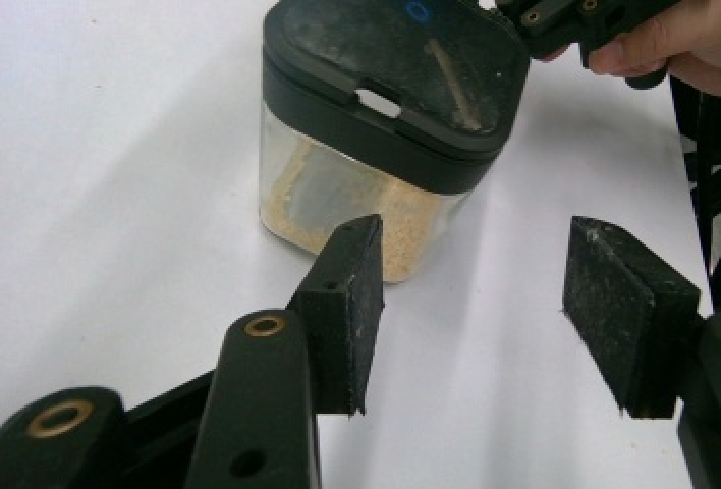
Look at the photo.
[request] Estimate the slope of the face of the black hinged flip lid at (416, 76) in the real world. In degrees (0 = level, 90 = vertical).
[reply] 2°
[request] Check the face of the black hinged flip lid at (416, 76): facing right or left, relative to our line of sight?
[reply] right
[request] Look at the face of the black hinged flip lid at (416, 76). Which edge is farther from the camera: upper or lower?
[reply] upper
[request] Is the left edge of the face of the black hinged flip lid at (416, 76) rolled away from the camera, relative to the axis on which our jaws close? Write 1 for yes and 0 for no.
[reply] 0
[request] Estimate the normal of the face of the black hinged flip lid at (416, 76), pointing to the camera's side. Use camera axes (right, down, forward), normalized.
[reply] x=0.22, y=-0.47, z=-0.85
